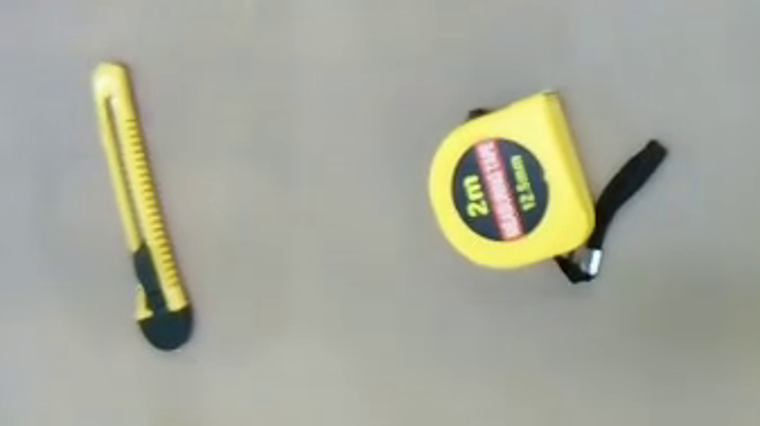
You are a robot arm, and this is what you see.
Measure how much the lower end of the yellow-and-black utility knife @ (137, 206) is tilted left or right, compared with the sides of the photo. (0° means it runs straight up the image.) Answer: 14° right
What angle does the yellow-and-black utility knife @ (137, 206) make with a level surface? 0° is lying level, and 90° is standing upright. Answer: 2°
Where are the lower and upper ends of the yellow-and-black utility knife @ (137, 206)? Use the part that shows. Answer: (179, 346) and (107, 63)
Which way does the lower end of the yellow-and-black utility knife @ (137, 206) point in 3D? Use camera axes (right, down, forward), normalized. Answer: x=0.28, y=0.96, z=0.02
